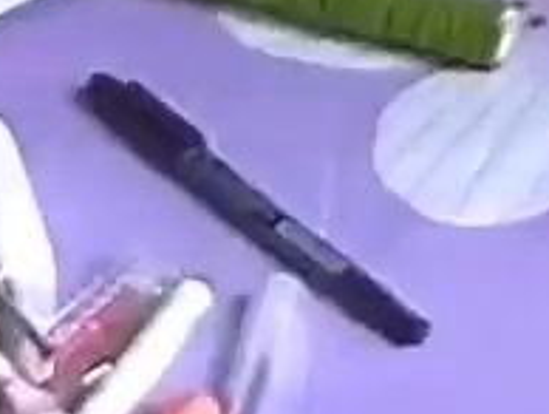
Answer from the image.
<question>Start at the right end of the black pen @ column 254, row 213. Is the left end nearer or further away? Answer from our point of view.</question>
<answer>further away</answer>
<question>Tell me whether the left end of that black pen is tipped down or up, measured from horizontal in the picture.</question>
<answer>up</answer>
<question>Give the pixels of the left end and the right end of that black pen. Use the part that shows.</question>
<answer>column 90, row 76 and column 422, row 343</answer>
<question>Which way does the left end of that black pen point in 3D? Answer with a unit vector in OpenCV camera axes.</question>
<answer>(-0.62, -0.52, 0.59)</answer>
